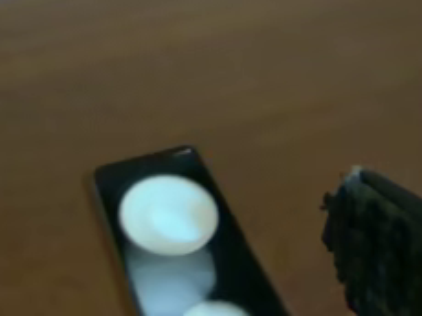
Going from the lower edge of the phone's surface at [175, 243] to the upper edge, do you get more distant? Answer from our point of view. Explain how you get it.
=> Normal (right, down, forward): (0.02, -0.68, -0.73)
Result: Yes
